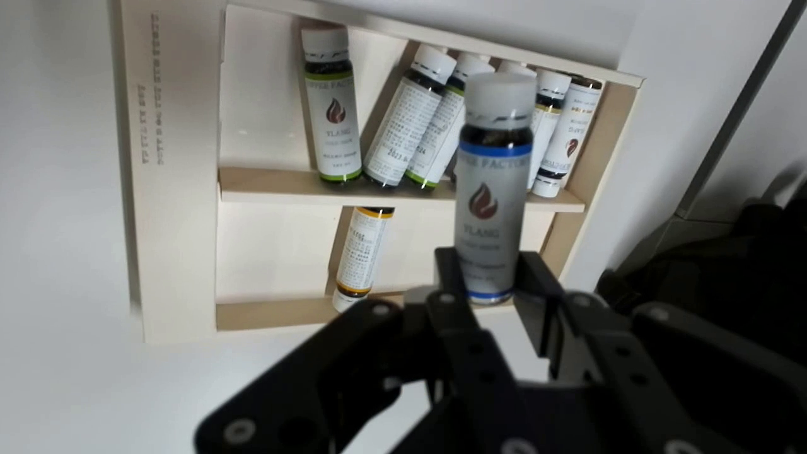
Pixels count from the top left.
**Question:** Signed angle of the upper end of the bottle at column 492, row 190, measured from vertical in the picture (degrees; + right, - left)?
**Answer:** 5

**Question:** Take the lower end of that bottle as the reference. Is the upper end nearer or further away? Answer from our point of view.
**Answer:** Nearer

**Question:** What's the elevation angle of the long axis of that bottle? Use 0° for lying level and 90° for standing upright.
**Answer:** 8°

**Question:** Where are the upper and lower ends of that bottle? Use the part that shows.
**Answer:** column 503, row 70 and column 481, row 305

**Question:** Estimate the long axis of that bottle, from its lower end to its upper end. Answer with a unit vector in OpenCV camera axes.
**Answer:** [0.02, -0.93, -0.37]

